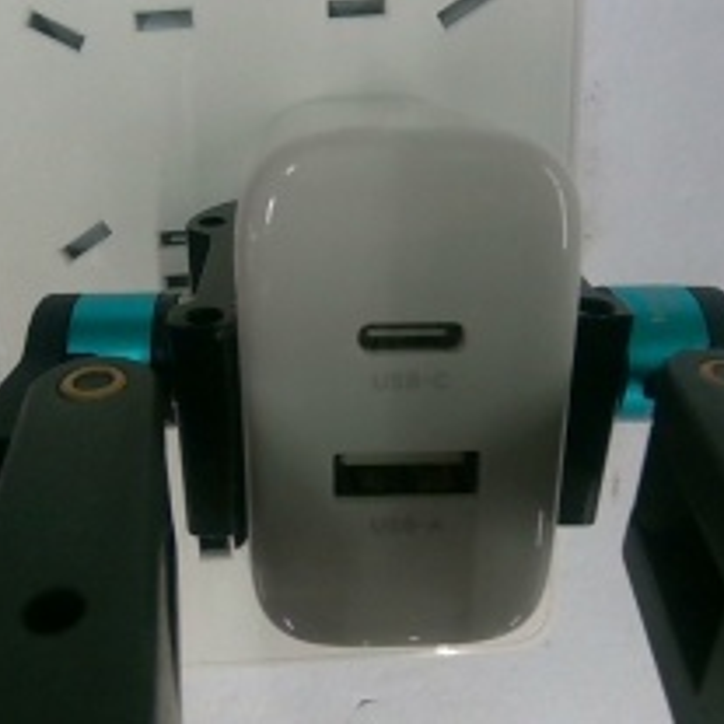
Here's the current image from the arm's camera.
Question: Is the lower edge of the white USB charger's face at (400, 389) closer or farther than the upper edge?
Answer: Farther.

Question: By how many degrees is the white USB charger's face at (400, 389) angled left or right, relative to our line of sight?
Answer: Right by 7 degrees.

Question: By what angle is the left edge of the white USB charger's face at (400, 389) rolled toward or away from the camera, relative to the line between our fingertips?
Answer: Away from the camera by 1 degree.

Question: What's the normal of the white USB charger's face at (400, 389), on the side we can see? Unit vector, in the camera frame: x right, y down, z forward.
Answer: x=0.06, y=0.37, z=-0.93

